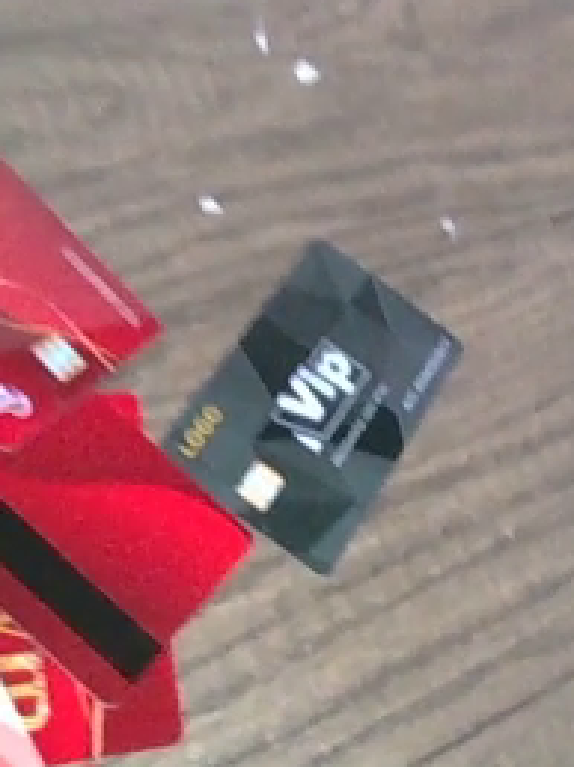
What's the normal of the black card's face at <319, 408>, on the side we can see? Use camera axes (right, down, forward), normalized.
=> (0.32, -0.39, -0.86)
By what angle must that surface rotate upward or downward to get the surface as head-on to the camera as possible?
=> turn it down by 24 degrees
